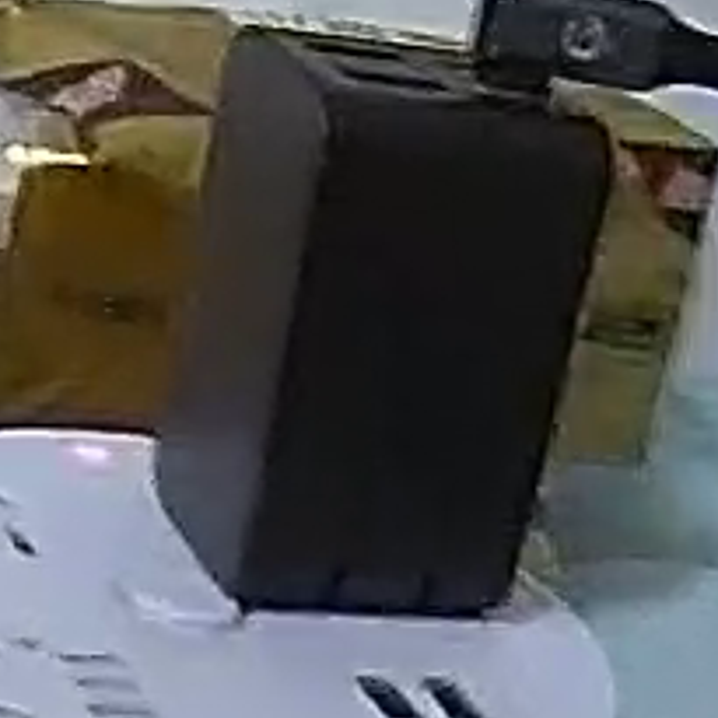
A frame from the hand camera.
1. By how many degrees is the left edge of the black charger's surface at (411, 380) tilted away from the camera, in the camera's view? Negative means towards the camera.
-17
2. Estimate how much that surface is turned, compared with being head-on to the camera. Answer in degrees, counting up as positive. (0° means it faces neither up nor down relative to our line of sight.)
-22
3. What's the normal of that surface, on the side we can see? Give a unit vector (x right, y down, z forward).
x=0.26, y=0.35, z=-0.90
